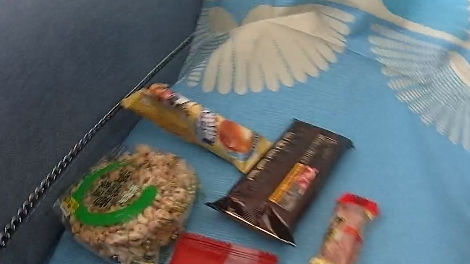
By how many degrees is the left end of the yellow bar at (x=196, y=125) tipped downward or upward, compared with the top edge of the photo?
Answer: up by 28°
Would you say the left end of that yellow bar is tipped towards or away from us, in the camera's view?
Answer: away
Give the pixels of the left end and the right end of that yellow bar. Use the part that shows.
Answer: (x=130, y=90) and (x=262, y=162)
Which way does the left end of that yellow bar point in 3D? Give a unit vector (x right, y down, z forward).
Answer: (-0.85, -0.47, 0.24)
